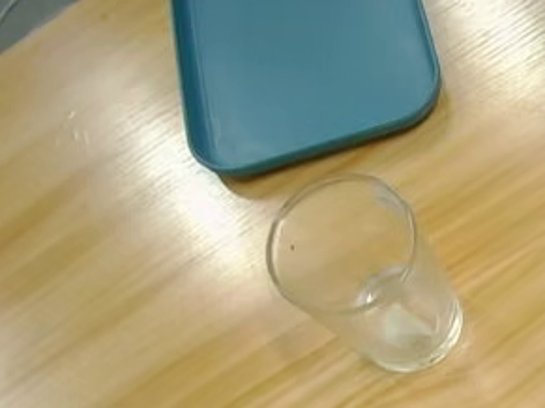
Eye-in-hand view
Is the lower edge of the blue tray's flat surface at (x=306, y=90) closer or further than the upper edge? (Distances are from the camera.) closer
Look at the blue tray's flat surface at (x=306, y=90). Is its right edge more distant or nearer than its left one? nearer
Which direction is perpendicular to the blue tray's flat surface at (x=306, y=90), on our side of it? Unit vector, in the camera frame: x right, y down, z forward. [-0.49, -0.53, -0.69]
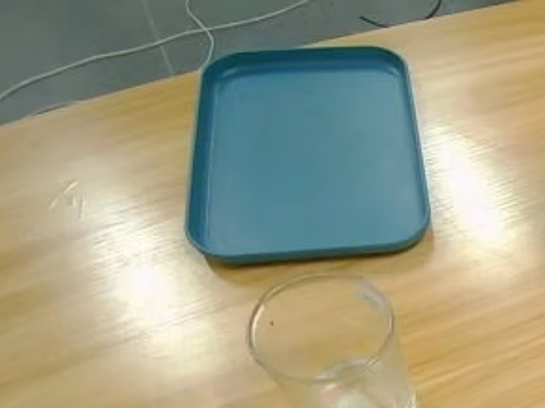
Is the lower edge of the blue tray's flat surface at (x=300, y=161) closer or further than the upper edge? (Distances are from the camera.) closer
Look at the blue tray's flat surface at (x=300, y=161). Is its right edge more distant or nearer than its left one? nearer
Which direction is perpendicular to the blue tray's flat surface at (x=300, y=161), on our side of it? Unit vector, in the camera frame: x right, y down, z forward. [-0.28, -0.73, -0.62]
